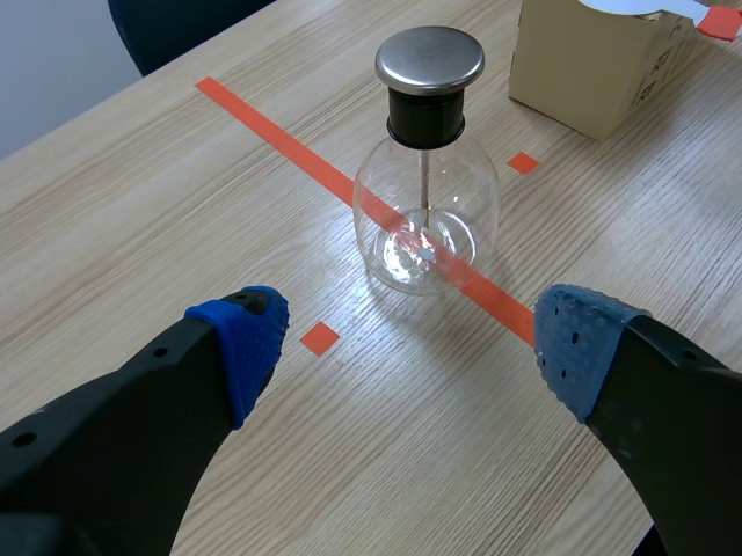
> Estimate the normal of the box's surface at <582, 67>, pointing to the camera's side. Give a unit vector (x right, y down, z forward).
x=-0.72, y=0.65, z=-0.26
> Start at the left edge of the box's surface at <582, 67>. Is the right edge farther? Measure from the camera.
no
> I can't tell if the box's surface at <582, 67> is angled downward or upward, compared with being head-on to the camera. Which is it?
downward
